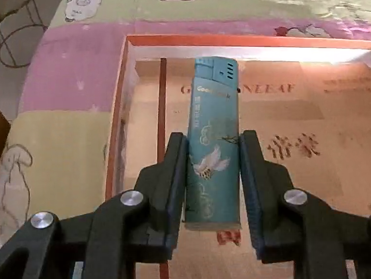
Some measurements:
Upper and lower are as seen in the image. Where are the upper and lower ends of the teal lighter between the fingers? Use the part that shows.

<215, 56> and <211, 231>

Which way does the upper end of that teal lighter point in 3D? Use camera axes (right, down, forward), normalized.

(0.07, -0.92, 0.38)

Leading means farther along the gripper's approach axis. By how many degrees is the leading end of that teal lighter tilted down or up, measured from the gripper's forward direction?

up by 37°

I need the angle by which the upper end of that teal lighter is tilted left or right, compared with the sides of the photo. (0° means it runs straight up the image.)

right by 1°

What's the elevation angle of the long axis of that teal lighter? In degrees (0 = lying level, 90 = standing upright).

7°

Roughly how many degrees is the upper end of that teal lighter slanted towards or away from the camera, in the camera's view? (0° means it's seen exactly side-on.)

away by 24°

